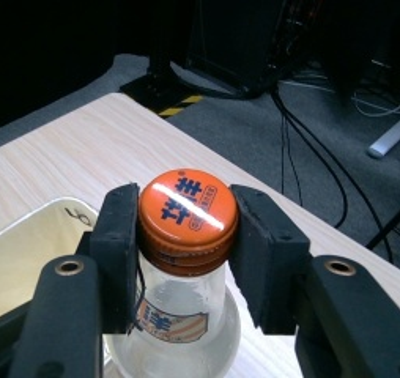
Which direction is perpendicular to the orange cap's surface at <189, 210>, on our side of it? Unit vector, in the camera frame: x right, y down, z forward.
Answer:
(0.12, -0.67, -0.73)
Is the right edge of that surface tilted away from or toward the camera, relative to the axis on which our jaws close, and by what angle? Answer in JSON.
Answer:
{"direction": "away", "degrees": 1}
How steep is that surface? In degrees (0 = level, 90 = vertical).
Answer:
1°
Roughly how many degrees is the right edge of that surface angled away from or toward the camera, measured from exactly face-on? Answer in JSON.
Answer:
{"direction": "away", "degrees": 8}
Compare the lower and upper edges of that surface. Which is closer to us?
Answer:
Lower
